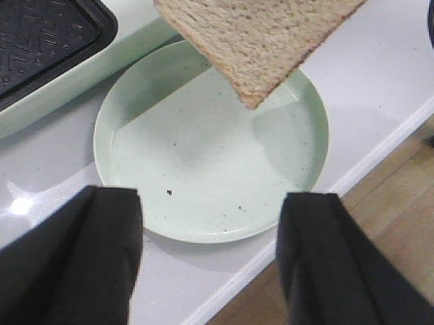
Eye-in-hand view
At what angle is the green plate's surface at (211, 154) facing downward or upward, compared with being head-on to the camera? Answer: Up by 27°
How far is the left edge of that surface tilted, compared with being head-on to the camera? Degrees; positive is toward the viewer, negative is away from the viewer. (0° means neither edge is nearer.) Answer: -4
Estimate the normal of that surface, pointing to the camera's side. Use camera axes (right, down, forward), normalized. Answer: x=-0.05, y=-0.43, z=-0.90
